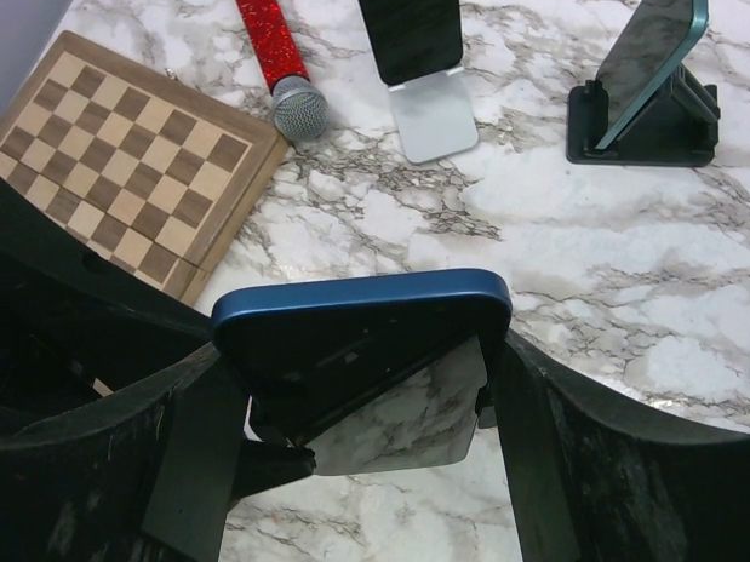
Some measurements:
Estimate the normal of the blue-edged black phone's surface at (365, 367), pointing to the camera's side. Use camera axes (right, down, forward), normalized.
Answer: [0.09, 0.79, -0.61]
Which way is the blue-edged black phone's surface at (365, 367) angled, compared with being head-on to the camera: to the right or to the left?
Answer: Right
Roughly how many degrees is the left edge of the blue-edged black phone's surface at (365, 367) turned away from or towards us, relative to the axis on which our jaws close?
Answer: Towards by 6 deg
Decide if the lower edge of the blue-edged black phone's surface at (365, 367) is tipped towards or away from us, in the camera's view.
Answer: Away
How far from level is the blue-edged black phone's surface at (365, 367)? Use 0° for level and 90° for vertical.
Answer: 65 deg
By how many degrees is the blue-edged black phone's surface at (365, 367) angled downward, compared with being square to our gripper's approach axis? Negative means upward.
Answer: 2
